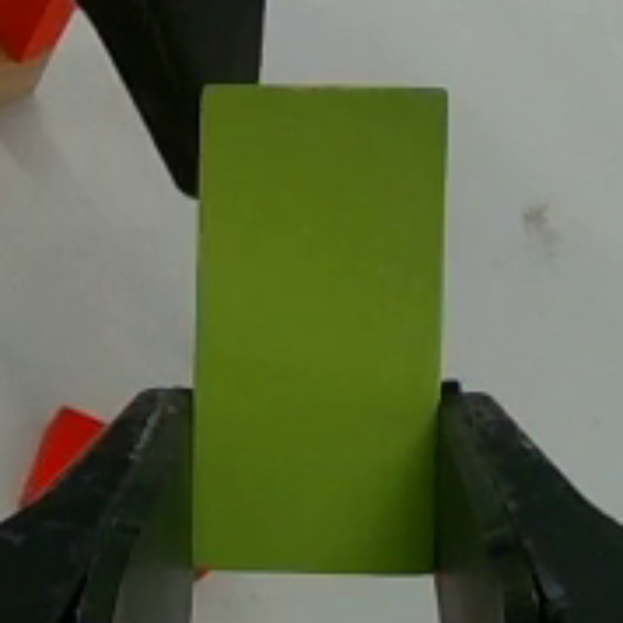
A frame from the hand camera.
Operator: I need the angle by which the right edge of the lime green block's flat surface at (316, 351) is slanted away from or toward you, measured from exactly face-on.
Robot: 4° toward
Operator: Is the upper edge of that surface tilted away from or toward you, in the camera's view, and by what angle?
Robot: 7° toward
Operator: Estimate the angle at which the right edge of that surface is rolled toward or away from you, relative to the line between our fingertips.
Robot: 3° toward
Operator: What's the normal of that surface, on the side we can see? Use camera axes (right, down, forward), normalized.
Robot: [-0.07, 0.10, -0.99]
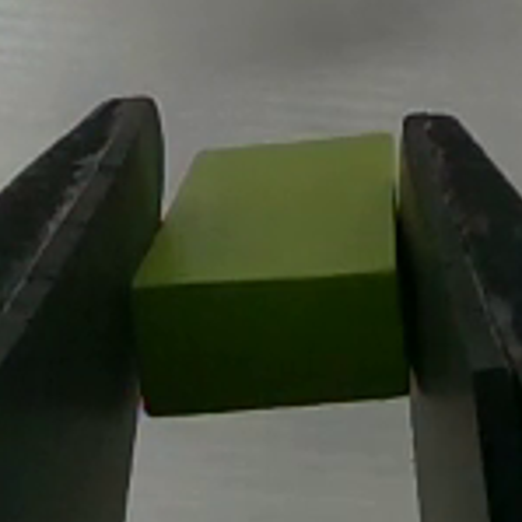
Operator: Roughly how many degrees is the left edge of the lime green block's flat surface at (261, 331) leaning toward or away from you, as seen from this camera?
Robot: 4° away
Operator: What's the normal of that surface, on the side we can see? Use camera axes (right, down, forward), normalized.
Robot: [-0.06, 0.38, -0.92]
